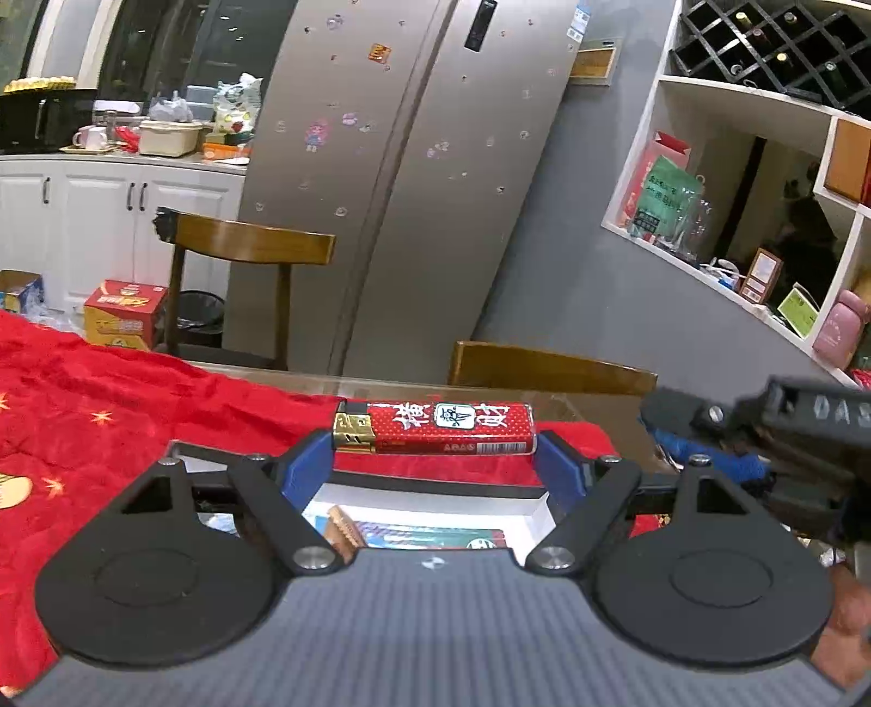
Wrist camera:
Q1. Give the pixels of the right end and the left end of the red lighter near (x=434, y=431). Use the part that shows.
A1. (x=535, y=429) and (x=333, y=430)

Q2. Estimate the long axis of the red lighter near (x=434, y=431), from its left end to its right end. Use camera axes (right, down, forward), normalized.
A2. [1.00, 0.00, 0.05]

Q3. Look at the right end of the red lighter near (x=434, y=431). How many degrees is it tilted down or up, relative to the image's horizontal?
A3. 0°

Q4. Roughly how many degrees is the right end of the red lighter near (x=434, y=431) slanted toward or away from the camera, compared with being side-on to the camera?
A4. 3° away

